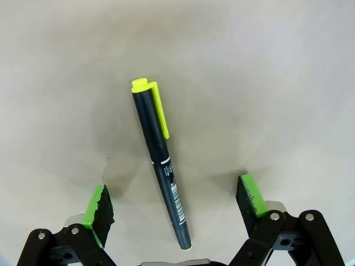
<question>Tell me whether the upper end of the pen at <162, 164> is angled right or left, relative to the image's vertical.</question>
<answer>left</answer>
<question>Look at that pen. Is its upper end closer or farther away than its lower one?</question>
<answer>closer</answer>
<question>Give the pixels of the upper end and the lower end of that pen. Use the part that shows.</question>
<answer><140, 78> and <185, 250></answer>
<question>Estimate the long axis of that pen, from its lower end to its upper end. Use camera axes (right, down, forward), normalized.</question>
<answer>(-0.19, -0.90, -0.39)</answer>
